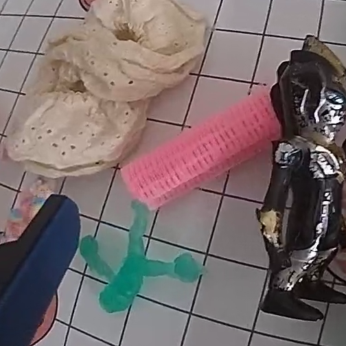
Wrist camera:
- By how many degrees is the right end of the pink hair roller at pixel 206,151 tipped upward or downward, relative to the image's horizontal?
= 30 degrees upward.
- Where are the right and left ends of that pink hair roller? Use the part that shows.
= 280,107 and 131,193
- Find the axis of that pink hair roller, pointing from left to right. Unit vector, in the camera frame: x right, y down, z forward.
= (0.85, -0.49, -0.20)
